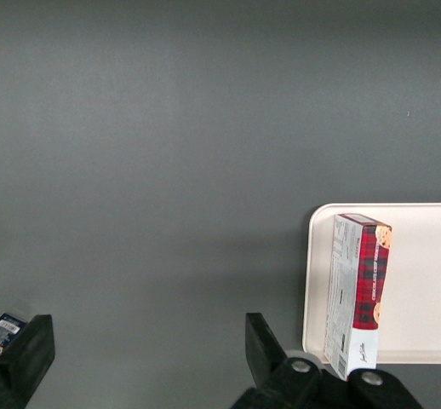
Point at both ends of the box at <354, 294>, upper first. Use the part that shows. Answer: <361, 214> and <346, 379>
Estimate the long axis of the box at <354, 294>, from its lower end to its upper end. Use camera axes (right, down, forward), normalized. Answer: x=0.03, y=-0.99, z=-0.12
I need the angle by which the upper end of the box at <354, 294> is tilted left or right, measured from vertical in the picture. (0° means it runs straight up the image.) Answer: right by 5 deg
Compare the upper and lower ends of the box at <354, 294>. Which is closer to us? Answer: the upper end
